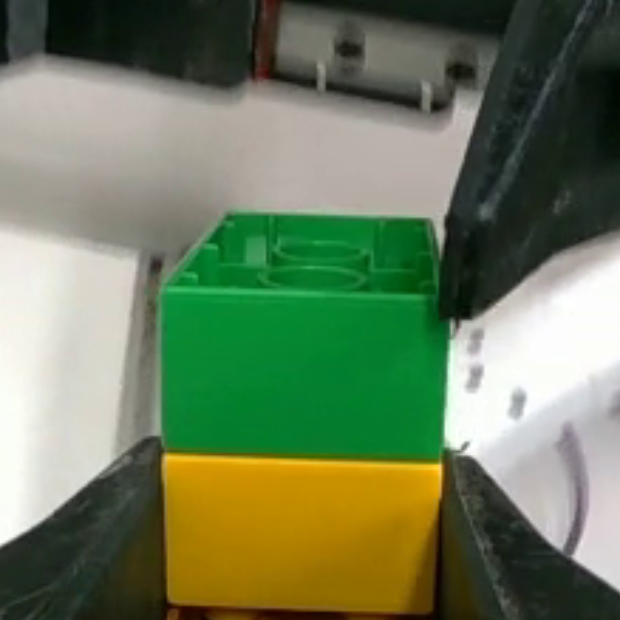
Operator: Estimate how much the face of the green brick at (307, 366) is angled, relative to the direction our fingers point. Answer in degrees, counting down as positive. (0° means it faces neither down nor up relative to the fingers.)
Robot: -33
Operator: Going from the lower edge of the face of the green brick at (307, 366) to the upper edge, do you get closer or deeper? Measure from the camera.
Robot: closer
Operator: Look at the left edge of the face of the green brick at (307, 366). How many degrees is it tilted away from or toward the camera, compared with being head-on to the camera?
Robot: away from the camera by 3 degrees
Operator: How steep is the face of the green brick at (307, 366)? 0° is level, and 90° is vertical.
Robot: 64 degrees
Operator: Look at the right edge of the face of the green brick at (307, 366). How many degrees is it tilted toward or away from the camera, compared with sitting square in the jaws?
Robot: toward the camera by 1 degree
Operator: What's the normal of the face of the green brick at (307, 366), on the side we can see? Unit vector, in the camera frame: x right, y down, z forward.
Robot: [-0.06, 0.26, -0.96]
